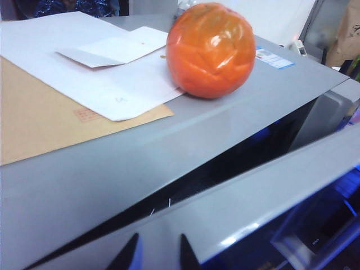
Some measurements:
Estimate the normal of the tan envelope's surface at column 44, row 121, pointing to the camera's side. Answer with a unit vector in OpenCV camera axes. (0.17, -0.76, -0.63)
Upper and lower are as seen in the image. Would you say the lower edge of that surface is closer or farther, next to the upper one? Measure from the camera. closer
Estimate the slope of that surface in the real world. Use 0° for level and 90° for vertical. 0 deg
